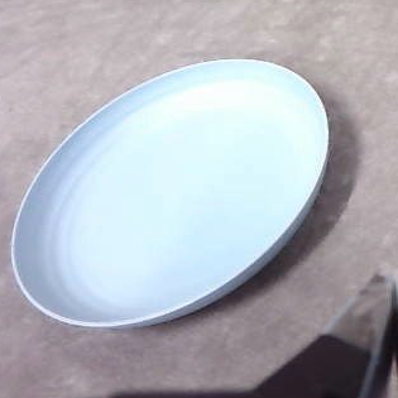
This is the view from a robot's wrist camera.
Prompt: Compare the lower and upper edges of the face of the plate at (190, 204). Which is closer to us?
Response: Lower.

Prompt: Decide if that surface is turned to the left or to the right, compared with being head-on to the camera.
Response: Left.

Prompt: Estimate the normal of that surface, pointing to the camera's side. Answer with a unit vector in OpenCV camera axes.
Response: x=-0.46, y=-0.58, z=-0.67

